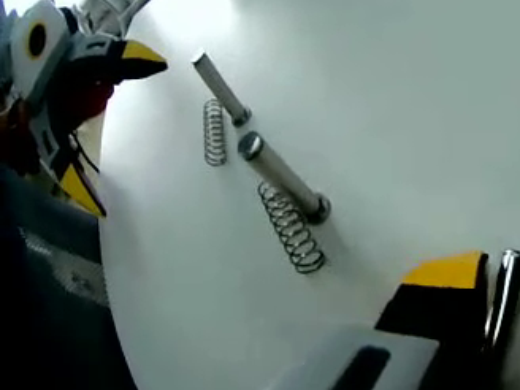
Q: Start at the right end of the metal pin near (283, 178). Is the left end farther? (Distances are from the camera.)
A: no
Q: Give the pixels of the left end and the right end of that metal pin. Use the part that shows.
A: (243, 136) and (327, 217)
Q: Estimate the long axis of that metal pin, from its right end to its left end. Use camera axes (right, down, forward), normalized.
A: x=-0.58, y=-0.42, z=-0.69
